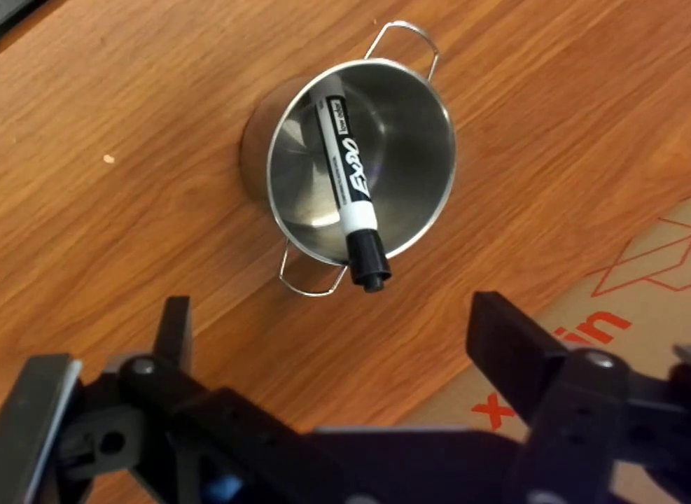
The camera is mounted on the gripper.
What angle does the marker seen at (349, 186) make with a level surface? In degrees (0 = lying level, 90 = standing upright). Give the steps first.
Ends: upper (325, 77); lower (372, 292)
Axis, lower to upper (right, down, forward): [-0.19, -0.93, 0.32]
Up: [0.37, 0.25, -0.89]
Result: 36 degrees
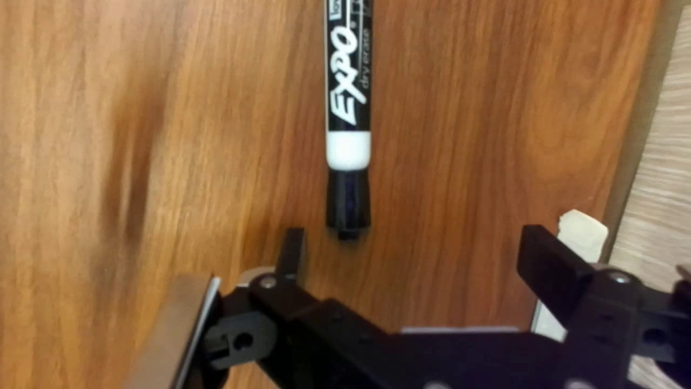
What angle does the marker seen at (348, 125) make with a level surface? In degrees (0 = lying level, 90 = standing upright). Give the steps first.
Ends: lower (346, 239); upper (350, 0)
Axis, upper to lower (right, down, forward): [-0.02, 0.98, 0.18]
Up: [0.15, 0.17, -0.97]
Result: 1 degree
